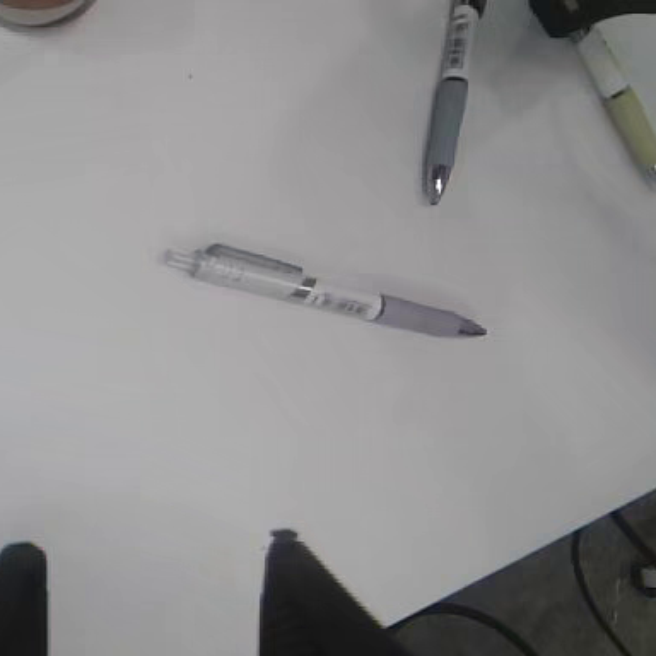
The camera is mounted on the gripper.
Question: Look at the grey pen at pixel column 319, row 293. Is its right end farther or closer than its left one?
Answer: farther

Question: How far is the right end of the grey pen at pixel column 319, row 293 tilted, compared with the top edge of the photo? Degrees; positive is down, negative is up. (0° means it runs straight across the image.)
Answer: 15

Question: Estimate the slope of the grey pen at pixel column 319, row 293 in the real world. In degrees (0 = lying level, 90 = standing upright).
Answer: 1°

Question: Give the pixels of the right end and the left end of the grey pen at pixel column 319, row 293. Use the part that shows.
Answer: column 485, row 336 and column 166, row 252

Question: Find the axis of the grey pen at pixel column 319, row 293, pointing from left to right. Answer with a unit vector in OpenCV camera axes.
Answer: [0.84, 0.22, 0.50]

